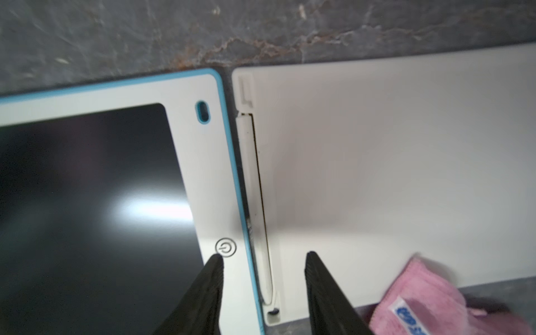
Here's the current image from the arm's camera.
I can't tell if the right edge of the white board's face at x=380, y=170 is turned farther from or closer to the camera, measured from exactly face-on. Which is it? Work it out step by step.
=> Normal (right, down, forward): x=0.09, y=0.28, z=-0.96
Result: farther
